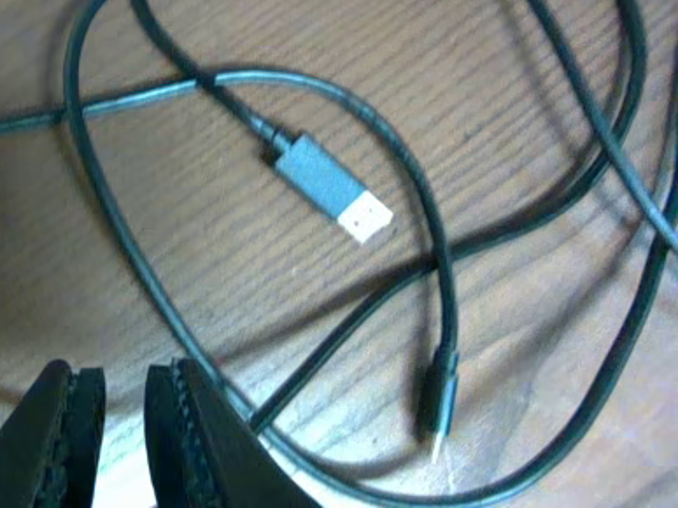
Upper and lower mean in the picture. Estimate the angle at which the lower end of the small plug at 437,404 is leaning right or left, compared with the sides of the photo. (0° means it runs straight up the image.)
Left by 8 degrees
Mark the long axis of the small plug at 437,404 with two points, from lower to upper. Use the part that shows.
429,460 and 445,350
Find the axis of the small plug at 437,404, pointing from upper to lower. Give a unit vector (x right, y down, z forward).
[-0.16, 0.98, -0.06]
